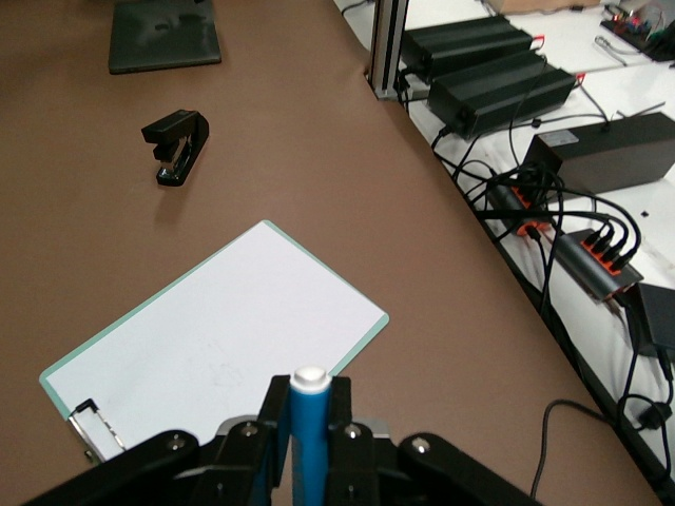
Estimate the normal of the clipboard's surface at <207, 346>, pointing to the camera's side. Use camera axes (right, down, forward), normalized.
(0.03, -0.62, -0.78)
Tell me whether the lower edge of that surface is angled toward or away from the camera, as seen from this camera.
Toward
